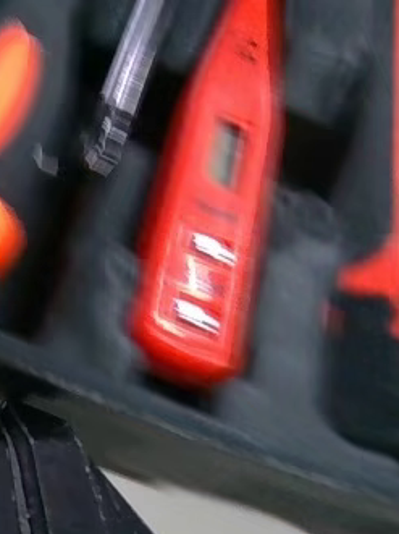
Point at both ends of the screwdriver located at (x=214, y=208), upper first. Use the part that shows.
(x=252, y=0) and (x=182, y=385)

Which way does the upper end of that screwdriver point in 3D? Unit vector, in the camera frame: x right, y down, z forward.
[0.11, -0.76, 0.64]

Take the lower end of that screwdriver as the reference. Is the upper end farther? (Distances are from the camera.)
Yes.

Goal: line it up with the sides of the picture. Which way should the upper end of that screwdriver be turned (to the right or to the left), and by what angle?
Turn it to the left by 10°.

